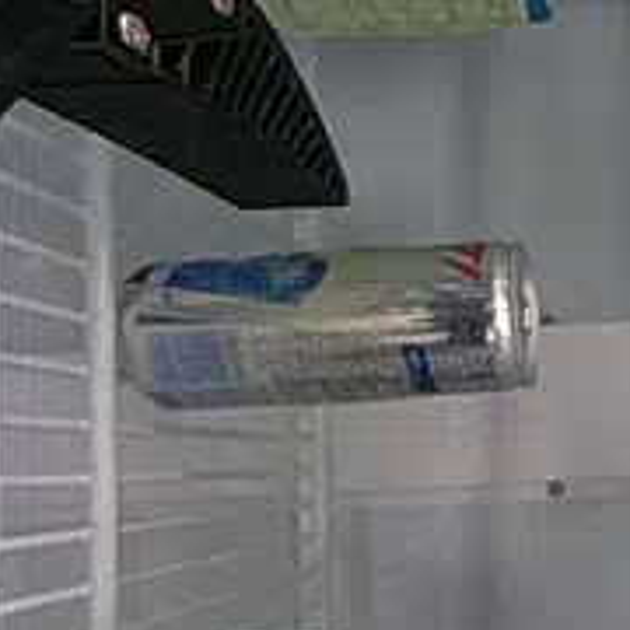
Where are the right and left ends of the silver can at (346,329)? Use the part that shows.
(538,320) and (119,341)

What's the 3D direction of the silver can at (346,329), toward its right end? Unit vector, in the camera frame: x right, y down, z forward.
x=0.93, y=-0.07, z=-0.35

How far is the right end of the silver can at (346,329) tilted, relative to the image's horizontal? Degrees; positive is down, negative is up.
-3

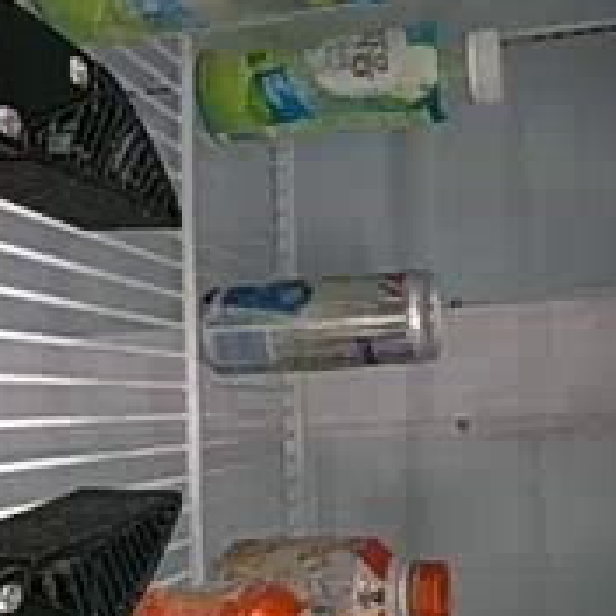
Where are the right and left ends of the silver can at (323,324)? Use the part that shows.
(440,316) and (202,333)

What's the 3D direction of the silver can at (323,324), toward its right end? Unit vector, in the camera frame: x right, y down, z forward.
x=0.94, y=-0.08, z=-0.32

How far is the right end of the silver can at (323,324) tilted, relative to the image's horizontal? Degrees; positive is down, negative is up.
-4

